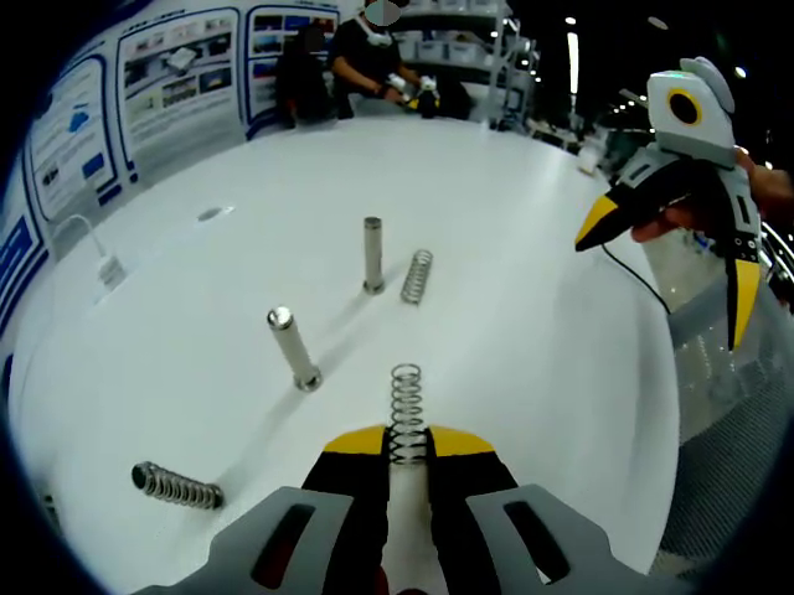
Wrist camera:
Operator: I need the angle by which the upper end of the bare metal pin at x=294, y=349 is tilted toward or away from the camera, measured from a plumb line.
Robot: 0 deg.
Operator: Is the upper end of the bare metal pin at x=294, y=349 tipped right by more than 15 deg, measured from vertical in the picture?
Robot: No.
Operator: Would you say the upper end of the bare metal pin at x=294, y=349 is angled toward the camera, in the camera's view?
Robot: Yes.
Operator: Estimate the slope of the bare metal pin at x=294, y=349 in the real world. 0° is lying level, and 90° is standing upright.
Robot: 90 deg.
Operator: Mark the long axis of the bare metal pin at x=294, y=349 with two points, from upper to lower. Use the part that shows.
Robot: x=276, y=307 and x=313, y=390
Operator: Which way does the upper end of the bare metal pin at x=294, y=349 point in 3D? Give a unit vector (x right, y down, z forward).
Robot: x=0.06, y=-0.70, z=-0.71
